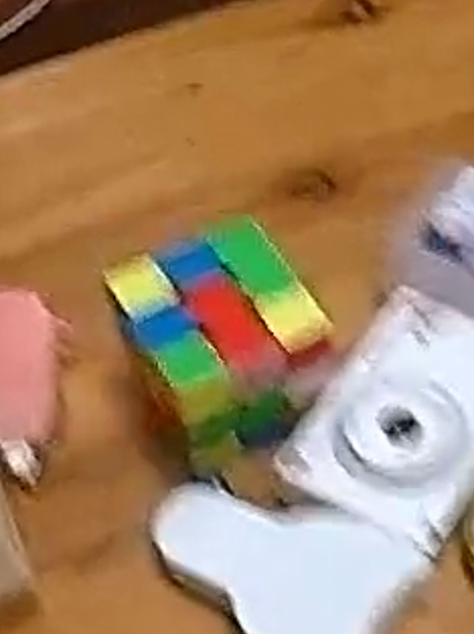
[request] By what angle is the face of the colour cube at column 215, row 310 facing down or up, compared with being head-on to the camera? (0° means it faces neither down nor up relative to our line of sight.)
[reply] 38 degrees up
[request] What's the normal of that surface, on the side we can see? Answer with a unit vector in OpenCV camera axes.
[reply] (-0.07, -0.61, -0.79)
